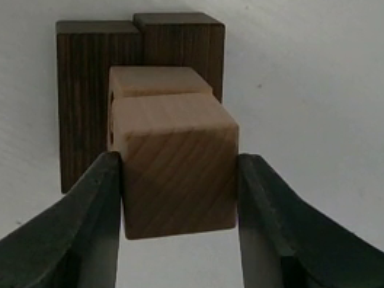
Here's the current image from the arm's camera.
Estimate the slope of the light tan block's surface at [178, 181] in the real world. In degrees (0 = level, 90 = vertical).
3 degrees
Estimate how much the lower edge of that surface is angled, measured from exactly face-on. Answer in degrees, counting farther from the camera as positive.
21
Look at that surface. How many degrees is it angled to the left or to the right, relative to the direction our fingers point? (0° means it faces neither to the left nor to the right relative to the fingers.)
right by 14 degrees
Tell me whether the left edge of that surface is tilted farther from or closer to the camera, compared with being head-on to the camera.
closer
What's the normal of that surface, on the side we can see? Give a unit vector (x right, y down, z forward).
(0.19, 0.30, -0.93)
